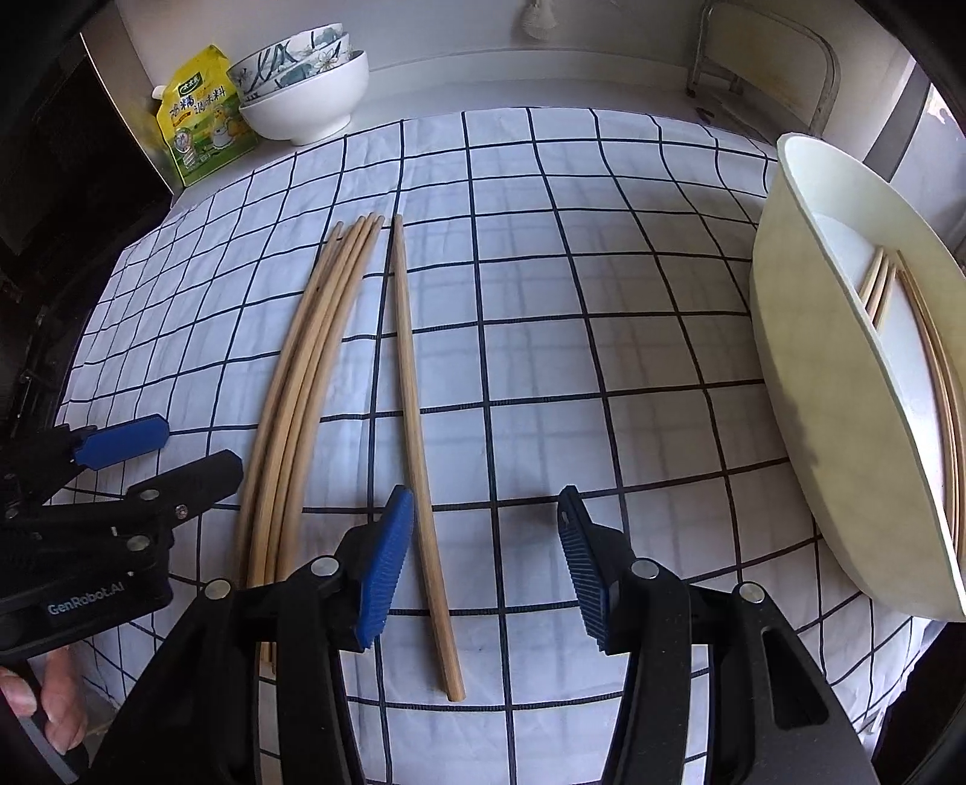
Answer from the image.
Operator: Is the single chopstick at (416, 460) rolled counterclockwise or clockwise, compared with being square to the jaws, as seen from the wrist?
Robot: Counterclockwise
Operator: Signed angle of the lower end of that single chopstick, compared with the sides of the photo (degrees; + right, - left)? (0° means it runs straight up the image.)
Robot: 7
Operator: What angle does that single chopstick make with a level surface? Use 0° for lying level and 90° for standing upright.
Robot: 0 degrees
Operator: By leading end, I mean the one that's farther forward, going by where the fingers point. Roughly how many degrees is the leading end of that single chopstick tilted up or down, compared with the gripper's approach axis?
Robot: 52 degrees up
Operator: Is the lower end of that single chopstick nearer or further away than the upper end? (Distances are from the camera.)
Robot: Nearer
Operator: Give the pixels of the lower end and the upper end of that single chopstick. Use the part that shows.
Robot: (457, 701) and (398, 214)
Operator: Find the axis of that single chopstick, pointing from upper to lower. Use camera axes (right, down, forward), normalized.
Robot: [0.17, 0.89, -0.43]
